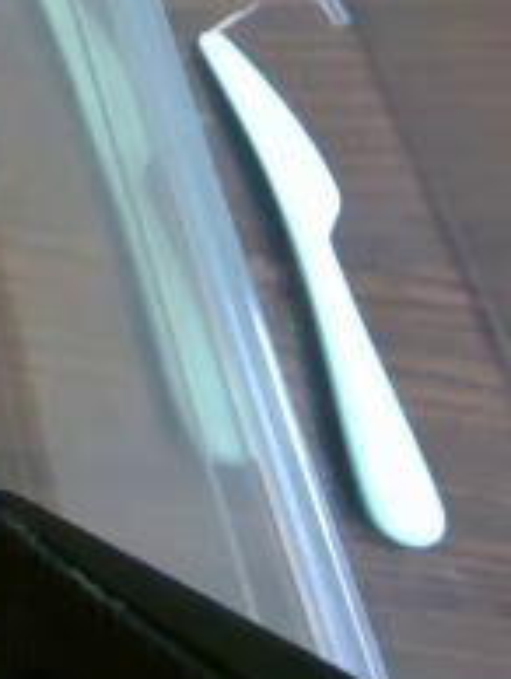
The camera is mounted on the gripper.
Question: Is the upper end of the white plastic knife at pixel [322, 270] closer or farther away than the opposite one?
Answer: farther away

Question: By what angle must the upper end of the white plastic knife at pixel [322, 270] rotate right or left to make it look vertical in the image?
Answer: turn it right by 19°

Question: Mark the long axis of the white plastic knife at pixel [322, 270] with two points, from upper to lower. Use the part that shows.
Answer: [240, 23] and [417, 547]

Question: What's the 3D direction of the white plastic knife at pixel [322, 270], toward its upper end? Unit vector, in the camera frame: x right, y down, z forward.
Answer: (-0.18, -0.94, 0.28)

